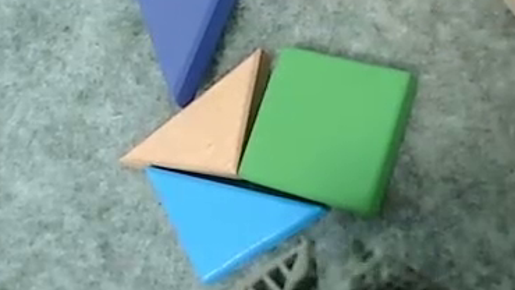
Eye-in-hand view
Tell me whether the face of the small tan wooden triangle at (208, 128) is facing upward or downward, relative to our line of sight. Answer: Up.
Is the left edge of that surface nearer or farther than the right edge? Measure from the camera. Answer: Farther.
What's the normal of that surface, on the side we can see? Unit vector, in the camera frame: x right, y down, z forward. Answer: x=-0.47, y=-0.30, z=-0.83
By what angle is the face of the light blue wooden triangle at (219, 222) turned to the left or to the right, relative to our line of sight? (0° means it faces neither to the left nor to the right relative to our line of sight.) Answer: Left by 29°.
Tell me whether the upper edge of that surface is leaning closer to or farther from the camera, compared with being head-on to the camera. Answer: Farther.
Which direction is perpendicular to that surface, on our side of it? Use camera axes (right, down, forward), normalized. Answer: x=-0.43, y=-0.27, z=-0.86
